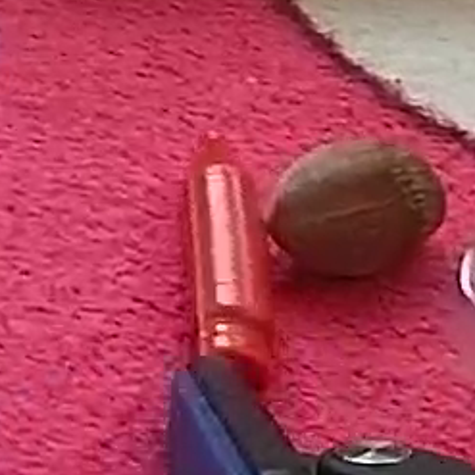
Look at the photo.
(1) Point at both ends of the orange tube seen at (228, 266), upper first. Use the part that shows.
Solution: (209, 143) and (246, 389)
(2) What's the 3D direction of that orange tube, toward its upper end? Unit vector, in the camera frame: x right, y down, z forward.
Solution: (-0.12, -0.73, 0.67)
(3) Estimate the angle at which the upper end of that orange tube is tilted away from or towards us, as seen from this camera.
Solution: Away by 42°.
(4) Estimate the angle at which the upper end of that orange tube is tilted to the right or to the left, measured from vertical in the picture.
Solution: Left by 9°.
